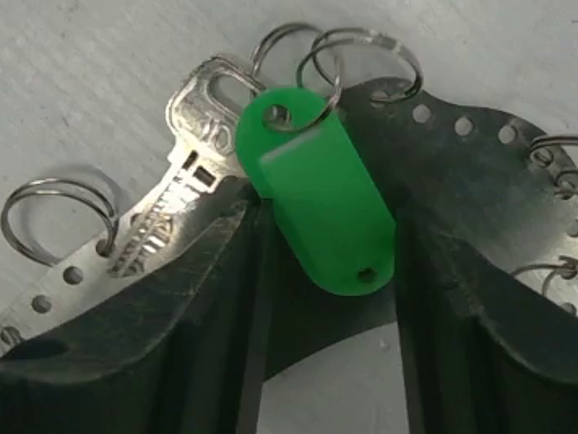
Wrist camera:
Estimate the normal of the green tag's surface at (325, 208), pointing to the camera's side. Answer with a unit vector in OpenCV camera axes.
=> (-0.01, 0.21, -0.98)
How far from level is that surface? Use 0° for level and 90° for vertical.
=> 5 deg.
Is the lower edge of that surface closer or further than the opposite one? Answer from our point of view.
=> Further.
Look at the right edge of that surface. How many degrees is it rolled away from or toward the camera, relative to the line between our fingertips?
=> 4 deg away from the camera.
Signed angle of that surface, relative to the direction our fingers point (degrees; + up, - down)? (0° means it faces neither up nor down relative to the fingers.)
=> 45
